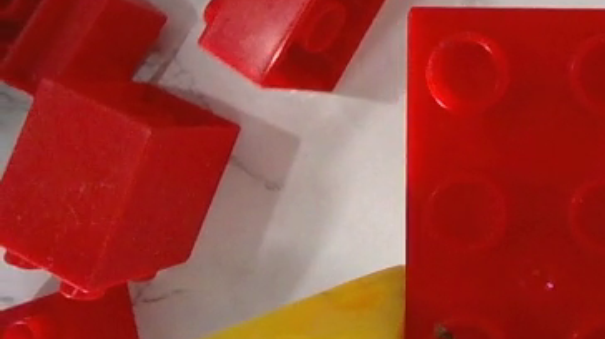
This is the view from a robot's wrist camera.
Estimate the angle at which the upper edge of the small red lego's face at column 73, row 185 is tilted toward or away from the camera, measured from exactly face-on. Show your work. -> Normal (right, down, forward): (-0.47, 0.06, -0.88)
Result: Toward by 4°
